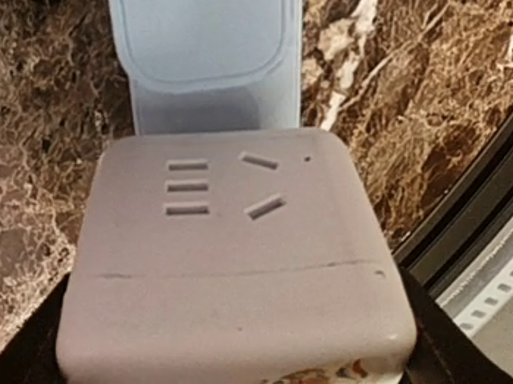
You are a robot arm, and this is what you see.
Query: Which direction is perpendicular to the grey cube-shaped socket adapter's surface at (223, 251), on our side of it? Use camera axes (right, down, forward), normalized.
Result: [0.01, -0.75, -0.67]
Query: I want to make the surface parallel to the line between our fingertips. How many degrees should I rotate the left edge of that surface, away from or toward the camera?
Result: Turn it 1° away from the camera.
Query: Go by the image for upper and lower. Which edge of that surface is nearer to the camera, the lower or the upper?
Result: Lower.
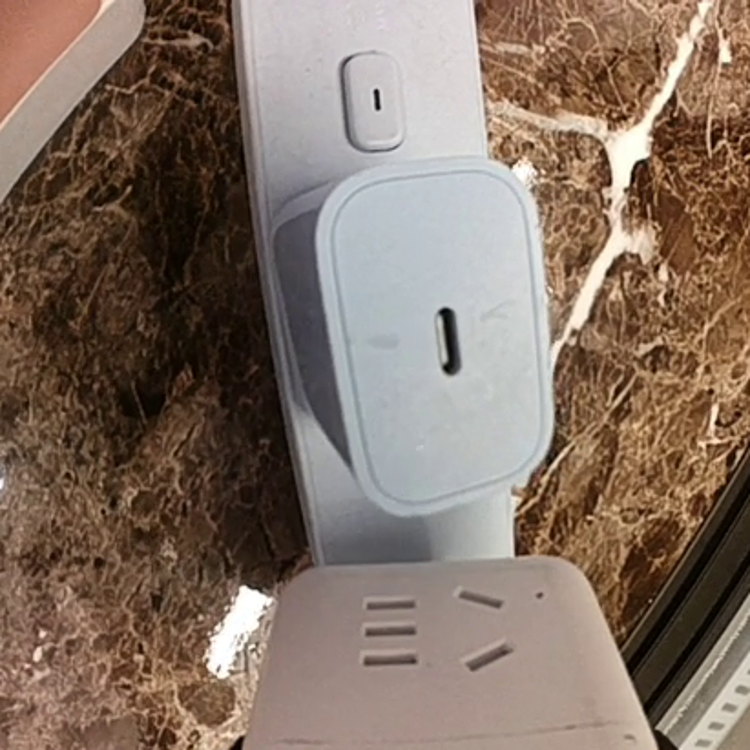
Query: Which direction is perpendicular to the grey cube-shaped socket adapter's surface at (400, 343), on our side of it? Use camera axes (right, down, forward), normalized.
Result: [0.20, 0.19, -0.96]
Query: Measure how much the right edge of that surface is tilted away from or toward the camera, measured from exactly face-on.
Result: 14° away.
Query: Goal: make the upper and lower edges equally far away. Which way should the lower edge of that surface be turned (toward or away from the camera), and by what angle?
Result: Turn it 9° toward the camera.
